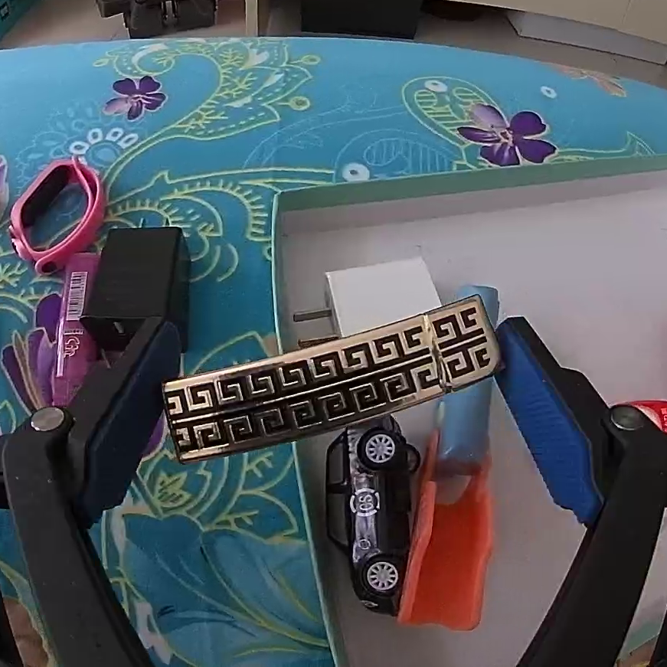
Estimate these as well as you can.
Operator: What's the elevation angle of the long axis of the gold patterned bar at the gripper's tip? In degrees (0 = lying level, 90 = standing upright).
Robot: 4 deg
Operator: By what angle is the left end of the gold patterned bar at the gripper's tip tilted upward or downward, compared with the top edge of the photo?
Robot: downward by 17 deg
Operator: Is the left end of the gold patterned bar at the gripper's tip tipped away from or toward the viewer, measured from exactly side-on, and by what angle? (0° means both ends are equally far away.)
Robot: toward the viewer by 5 deg
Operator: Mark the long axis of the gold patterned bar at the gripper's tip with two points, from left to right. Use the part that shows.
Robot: (169, 429) and (493, 331)
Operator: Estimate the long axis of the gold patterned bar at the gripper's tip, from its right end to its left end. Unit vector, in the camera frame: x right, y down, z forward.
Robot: x=-0.95, y=0.29, z=-0.11
